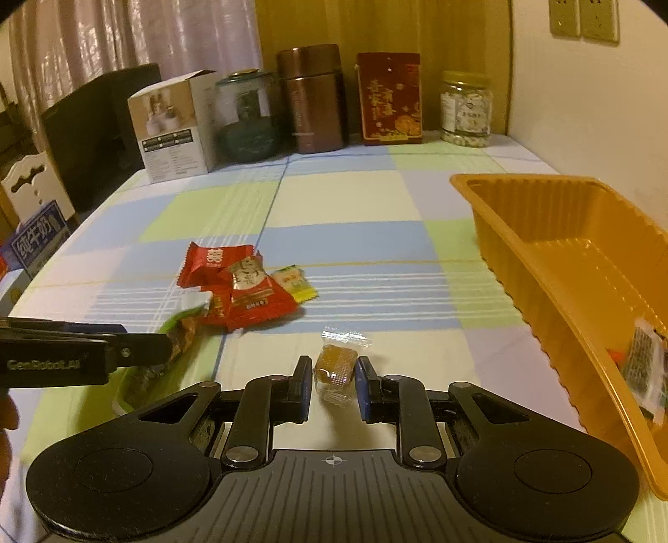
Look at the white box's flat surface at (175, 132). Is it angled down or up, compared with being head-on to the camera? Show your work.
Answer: Normal (right, down, forward): x=-0.03, y=0.63, z=-0.78
Result: down
